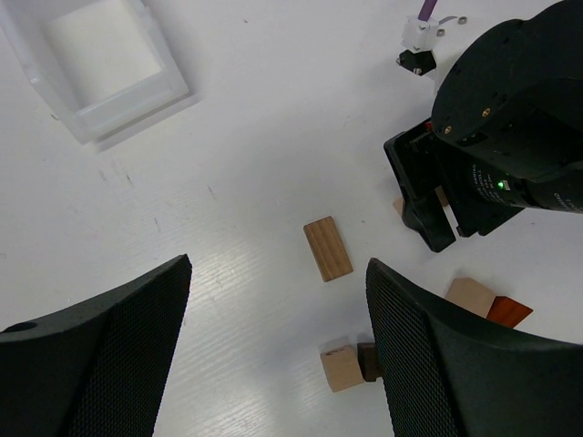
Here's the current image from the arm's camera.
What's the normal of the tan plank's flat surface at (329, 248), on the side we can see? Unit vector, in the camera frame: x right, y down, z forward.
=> x=0.01, y=-0.20, z=-0.98
